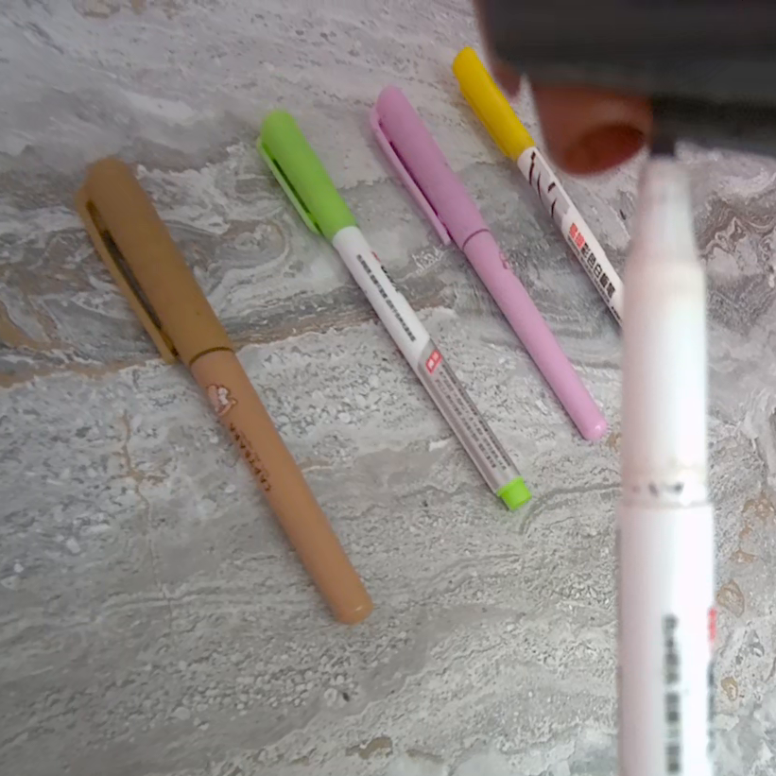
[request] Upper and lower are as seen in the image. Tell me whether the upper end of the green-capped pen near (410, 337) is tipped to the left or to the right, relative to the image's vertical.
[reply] Left.
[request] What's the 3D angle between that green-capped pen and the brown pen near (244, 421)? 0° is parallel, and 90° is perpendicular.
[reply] 5°.
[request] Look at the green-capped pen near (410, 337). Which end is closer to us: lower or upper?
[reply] The lower end.
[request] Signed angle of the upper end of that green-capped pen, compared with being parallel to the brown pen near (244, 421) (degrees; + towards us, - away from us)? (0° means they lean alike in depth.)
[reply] 3
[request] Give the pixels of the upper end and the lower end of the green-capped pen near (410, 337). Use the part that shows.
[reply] (264, 117) and (522, 505)
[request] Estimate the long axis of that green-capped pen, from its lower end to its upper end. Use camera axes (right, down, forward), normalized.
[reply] (-0.52, -0.79, 0.32)
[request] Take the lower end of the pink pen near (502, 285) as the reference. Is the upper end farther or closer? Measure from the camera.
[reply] Farther.
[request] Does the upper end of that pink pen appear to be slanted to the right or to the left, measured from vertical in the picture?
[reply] Left.
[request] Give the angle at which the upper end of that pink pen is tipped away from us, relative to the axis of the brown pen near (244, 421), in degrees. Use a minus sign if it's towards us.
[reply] -2
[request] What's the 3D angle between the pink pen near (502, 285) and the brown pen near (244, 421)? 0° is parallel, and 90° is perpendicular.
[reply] 5°.
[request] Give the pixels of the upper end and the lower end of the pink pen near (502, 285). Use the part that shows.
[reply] (375, 95) and (602, 436)
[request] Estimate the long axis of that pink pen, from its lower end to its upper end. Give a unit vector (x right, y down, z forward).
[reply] (-0.53, -0.78, 0.34)
